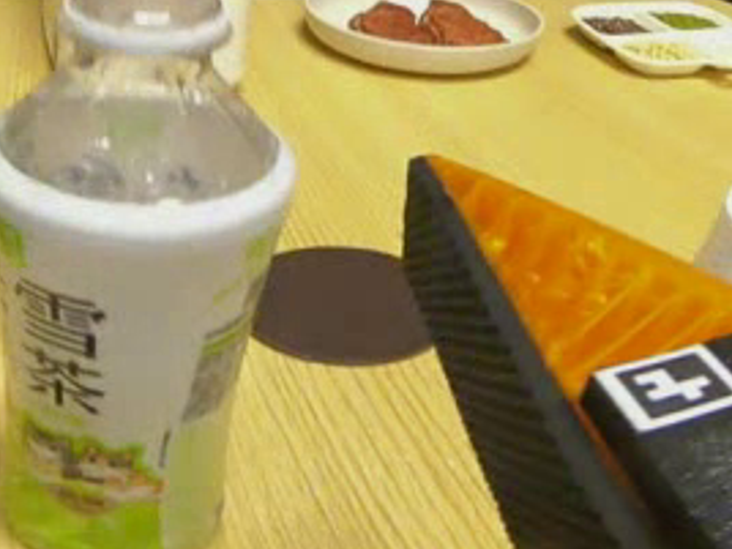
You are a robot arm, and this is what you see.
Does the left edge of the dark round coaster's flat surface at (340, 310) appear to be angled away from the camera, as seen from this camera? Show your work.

Normal (right, down, forward): [0.10, -0.77, -0.63]
Result: Nope.

